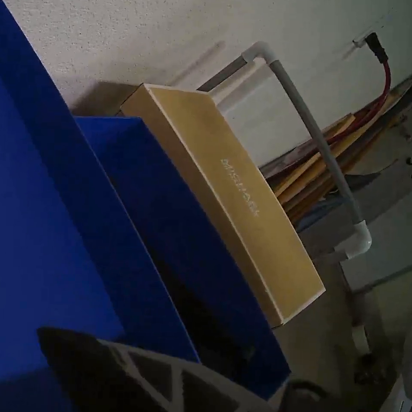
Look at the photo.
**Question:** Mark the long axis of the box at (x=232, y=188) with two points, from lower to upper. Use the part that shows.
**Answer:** (x=303, y=313) and (x=154, y=76)

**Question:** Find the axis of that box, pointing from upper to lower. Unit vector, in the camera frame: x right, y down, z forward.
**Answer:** x=0.50, y=0.86, z=-0.11

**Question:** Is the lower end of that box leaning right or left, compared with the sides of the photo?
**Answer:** right

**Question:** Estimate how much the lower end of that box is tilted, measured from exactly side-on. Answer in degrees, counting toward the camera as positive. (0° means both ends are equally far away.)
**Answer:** 7

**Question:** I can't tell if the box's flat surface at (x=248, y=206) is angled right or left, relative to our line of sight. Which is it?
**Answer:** right

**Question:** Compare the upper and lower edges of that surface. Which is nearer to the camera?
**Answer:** lower

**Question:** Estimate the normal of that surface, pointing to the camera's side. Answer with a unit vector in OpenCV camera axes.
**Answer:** x=0.76, y=-0.49, z=-0.43

